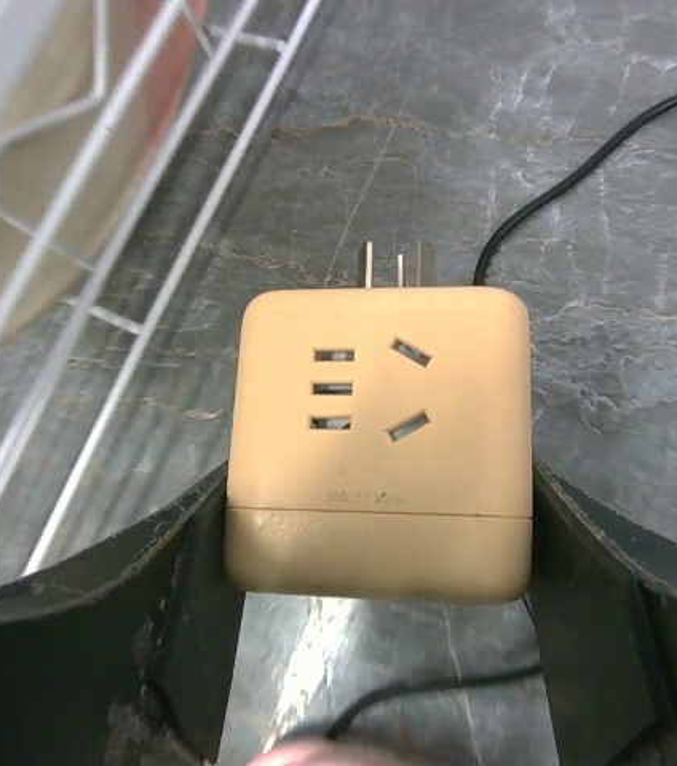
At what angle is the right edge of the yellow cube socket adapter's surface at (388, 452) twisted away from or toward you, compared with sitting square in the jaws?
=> toward by 6 deg
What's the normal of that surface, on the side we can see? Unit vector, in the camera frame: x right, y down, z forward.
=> [-0.19, -0.22, -0.96]
